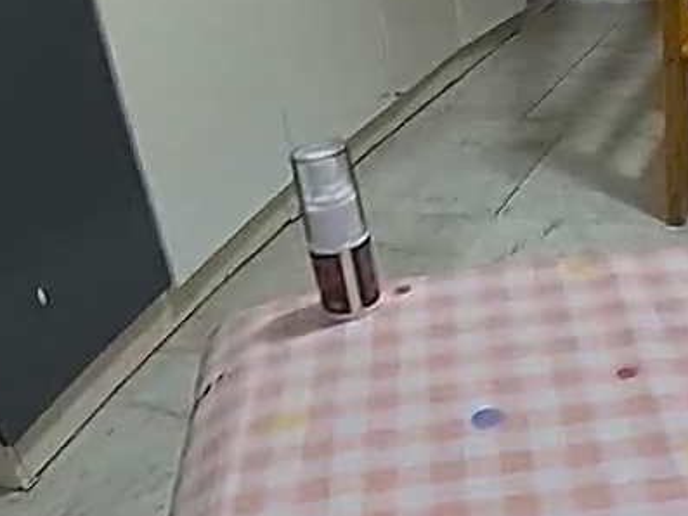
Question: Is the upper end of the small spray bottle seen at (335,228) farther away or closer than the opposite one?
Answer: closer

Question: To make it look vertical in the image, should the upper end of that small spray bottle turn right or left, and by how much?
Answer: turn it right by 12°

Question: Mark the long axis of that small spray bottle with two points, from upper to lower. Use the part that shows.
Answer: (317,142) and (353,314)

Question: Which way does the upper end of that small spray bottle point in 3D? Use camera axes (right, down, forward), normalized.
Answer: [-0.20, -0.94, -0.29]

